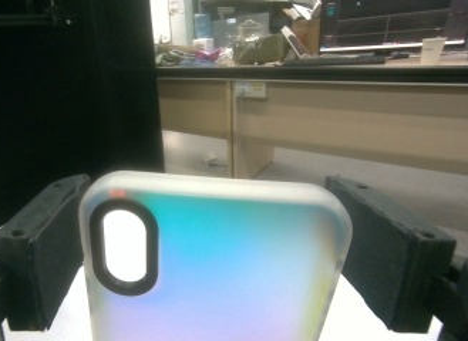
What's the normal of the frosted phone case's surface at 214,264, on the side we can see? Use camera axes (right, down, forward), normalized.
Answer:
[0.11, 0.28, -0.95]
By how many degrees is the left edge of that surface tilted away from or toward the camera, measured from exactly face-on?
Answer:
3 degrees toward.
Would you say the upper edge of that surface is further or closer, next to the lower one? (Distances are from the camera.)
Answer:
Closer.
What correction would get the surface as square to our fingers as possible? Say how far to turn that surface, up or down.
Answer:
Turn it 1 degree down.
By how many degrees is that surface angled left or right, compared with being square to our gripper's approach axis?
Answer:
4 degrees left.
